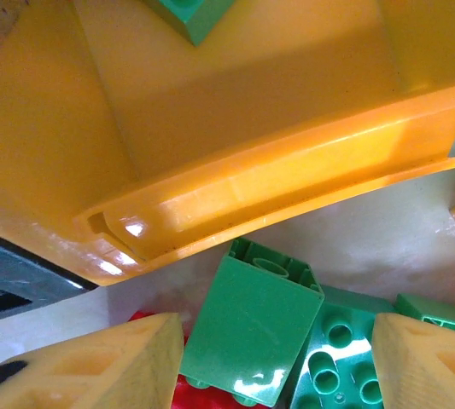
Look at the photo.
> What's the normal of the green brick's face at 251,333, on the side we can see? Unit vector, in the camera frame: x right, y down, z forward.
(-0.09, 0.10, -0.99)
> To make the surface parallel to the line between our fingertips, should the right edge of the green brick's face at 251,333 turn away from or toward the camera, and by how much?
turn it toward the camera by 3 deg
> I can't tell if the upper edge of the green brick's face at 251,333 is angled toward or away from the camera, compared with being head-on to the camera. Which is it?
toward
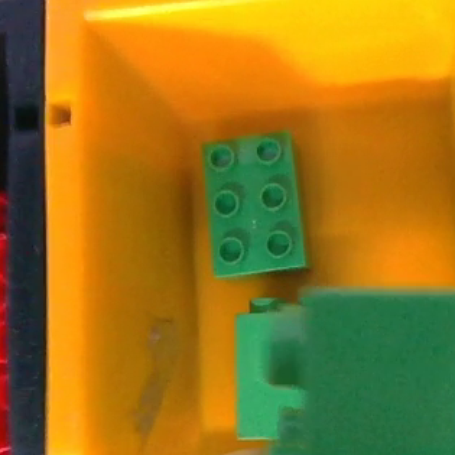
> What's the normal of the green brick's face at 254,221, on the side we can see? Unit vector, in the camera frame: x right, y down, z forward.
(-0.24, -0.19, -0.95)
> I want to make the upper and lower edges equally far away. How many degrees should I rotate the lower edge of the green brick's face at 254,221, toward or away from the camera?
turn it away from the camera by 11 deg
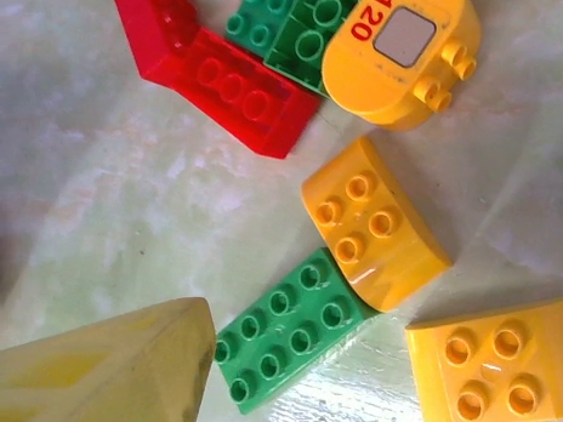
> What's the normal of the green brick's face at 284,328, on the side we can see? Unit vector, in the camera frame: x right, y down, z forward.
(-0.55, -0.04, -0.83)
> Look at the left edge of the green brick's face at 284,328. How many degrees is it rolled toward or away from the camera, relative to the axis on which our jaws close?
away by 19 deg
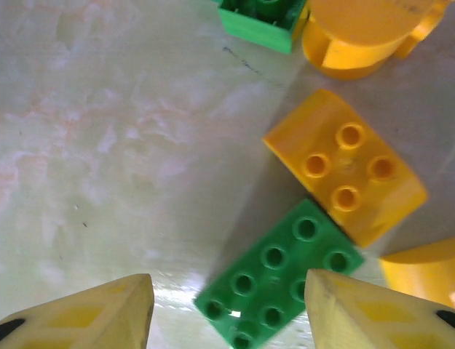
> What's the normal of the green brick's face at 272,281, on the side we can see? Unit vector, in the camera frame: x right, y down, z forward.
(-0.21, -0.07, -0.98)
